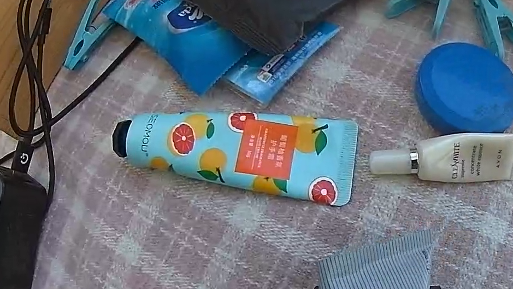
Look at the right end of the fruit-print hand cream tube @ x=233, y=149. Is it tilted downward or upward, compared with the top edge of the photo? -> downward
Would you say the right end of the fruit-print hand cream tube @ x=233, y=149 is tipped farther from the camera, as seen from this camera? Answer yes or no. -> no
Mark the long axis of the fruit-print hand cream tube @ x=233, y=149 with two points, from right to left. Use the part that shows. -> x=354, y=169 and x=113, y=133
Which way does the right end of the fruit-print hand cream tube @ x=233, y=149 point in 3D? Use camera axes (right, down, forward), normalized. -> x=0.95, y=0.15, z=-0.28
